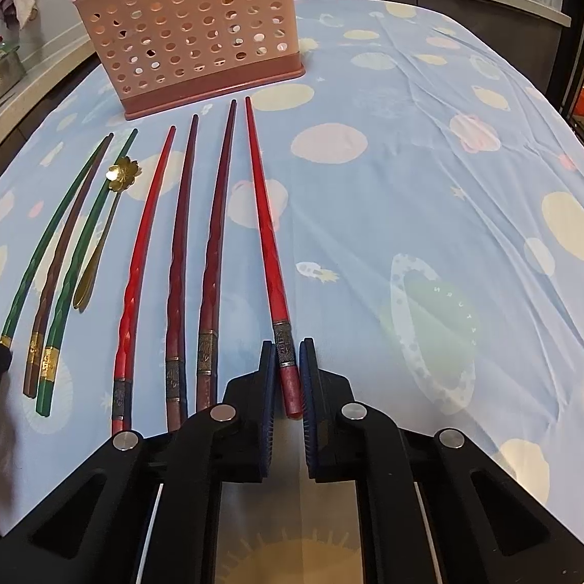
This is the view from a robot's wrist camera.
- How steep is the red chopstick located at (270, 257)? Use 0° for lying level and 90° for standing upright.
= 1°.
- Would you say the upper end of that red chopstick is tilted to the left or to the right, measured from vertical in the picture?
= To the left.
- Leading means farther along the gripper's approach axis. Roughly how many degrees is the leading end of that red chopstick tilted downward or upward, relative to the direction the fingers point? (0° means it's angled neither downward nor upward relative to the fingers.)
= Upward by 43°.
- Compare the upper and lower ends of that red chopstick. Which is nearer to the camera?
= The lower end.
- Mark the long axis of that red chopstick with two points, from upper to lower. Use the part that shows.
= (247, 96) and (296, 418)
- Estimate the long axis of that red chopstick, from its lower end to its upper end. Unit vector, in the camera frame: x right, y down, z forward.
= x=-0.16, y=-0.87, z=0.47
